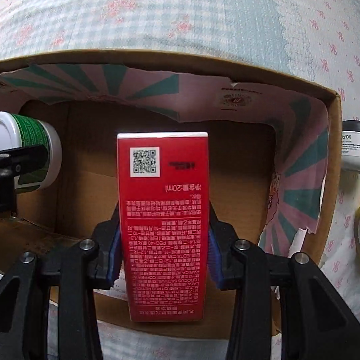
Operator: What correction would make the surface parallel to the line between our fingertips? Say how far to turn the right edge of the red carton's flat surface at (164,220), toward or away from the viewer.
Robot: turn it 1 deg away from the viewer
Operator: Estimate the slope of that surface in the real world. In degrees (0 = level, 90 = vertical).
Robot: 7 deg
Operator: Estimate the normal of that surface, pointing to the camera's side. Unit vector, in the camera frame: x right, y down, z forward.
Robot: x=0.07, y=0.07, z=-1.00
